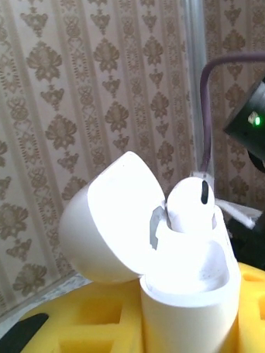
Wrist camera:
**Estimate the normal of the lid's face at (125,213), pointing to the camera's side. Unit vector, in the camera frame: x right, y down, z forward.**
[0.81, -0.51, -0.29]

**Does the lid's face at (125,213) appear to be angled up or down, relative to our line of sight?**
up

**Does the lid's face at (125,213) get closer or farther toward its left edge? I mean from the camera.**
closer

